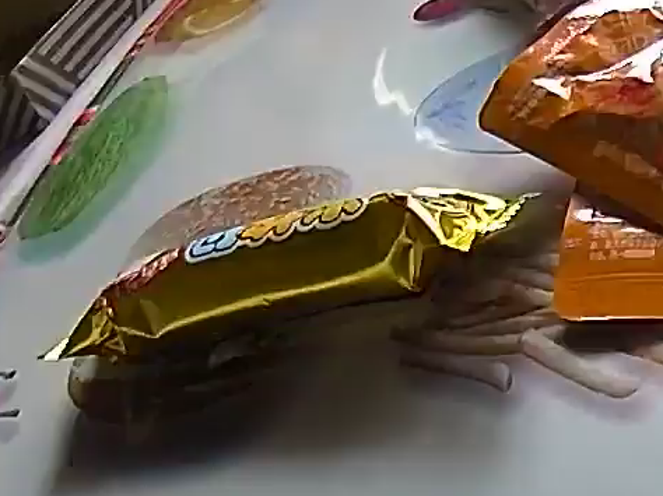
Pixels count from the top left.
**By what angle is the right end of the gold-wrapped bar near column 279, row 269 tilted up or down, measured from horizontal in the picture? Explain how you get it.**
Ends: right column 527, row 206; left column 41, row 348
Result: 16° up

